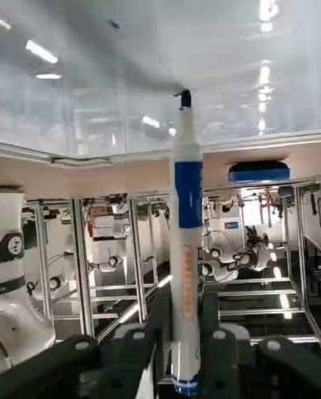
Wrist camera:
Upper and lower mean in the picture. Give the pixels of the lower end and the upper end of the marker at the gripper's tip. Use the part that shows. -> 184,395 and 187,90
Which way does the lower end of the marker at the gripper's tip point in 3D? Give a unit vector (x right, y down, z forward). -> [0.00, 1.00, 0.08]
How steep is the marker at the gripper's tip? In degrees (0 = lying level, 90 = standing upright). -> 83 degrees
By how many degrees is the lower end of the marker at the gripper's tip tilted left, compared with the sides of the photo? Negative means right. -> 1
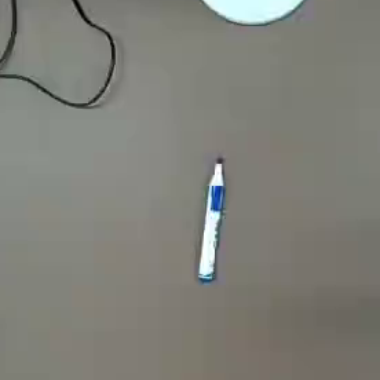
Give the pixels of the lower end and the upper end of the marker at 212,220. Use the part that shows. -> 205,281 and 220,158
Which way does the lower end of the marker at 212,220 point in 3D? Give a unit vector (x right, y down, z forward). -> [-0.12, 0.99, 0.02]
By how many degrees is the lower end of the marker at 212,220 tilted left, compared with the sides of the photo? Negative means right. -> 7
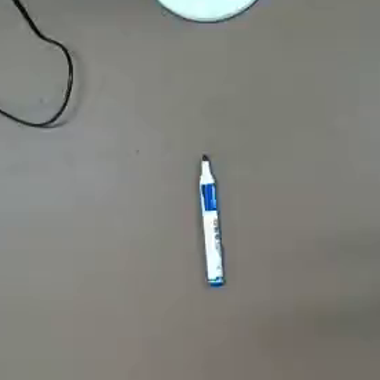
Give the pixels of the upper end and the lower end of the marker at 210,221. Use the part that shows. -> 204,156 and 216,286
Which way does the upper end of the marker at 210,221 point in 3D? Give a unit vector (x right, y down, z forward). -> [-0.10, -0.99, 0.04]
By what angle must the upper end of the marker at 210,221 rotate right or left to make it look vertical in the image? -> turn it right by 5 degrees
